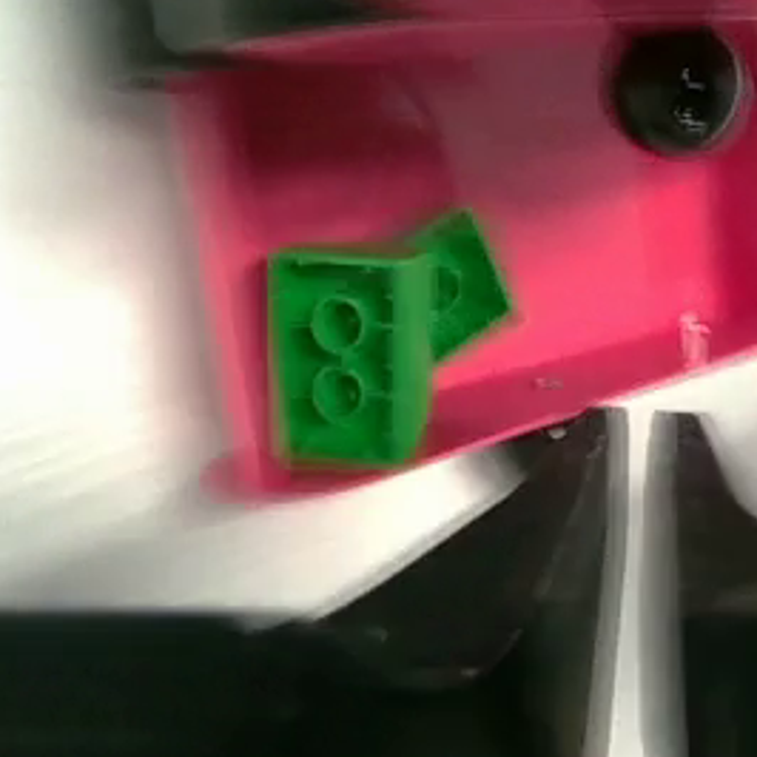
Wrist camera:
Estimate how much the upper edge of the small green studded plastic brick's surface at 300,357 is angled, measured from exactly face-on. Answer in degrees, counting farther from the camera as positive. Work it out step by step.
Normal (right, down, forward): [-0.09, 0.13, -0.99]
Result: -6
